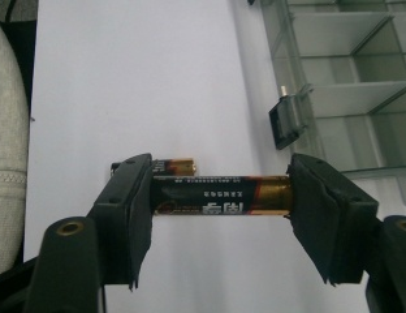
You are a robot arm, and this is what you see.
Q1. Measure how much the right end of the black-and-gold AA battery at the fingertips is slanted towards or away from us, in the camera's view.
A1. 4° away

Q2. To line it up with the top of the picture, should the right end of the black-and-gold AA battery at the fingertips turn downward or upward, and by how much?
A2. turn it 1° down

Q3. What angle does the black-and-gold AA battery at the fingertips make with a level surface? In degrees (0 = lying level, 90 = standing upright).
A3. 4°

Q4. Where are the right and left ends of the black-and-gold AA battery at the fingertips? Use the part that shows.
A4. column 291, row 195 and column 151, row 197

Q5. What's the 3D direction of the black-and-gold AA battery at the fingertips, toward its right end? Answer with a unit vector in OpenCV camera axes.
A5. x=1.00, y=-0.01, z=0.01

